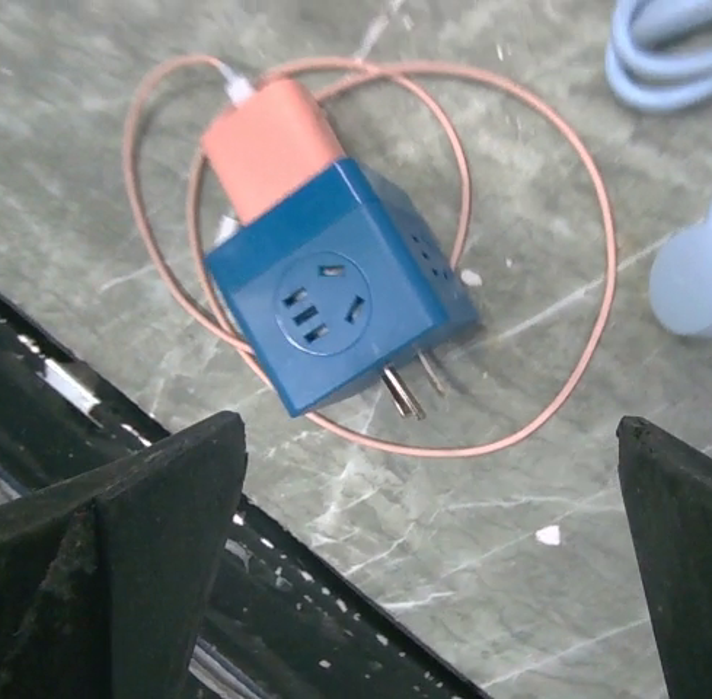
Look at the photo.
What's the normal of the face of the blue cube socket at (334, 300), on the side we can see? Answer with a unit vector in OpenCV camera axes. (-0.33, 0.09, -0.94)
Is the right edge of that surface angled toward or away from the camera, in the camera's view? toward the camera
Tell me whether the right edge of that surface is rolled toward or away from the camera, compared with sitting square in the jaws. toward the camera
